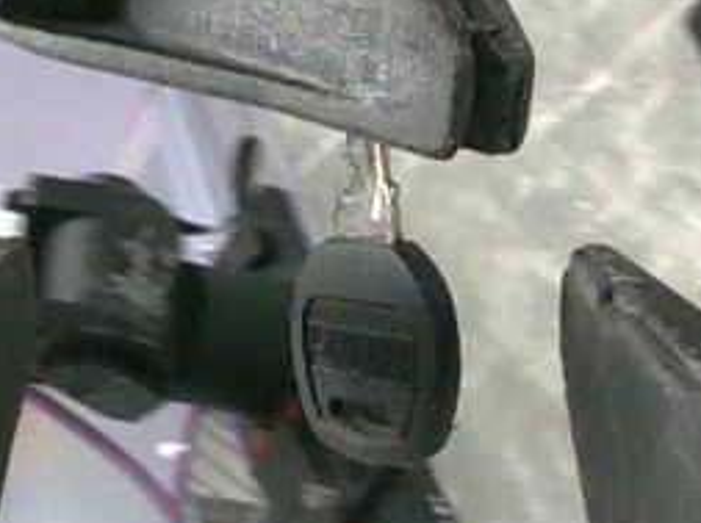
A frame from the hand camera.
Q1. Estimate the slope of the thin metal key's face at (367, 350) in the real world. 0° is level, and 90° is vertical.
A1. 27 deg

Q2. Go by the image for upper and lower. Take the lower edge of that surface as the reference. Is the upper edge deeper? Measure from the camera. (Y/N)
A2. N

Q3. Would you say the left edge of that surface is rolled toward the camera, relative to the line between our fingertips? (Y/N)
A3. N

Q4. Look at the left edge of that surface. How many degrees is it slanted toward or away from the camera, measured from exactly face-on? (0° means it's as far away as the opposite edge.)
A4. 46 deg away

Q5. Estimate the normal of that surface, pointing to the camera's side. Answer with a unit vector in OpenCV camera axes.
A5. (-0.71, 0.18, -0.68)

